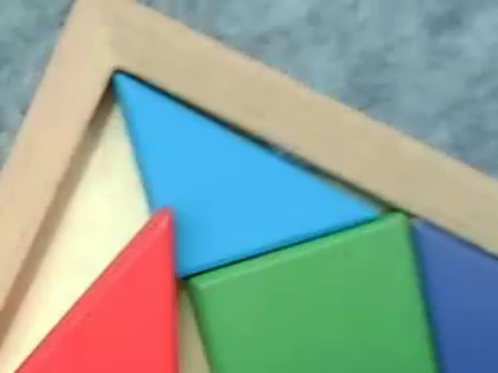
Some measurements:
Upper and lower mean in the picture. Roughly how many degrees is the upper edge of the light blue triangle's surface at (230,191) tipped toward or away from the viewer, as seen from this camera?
2° toward the viewer
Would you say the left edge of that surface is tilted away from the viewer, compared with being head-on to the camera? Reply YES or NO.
NO
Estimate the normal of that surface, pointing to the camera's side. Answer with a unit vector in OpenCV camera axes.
x=0.23, y=0.02, z=-0.97
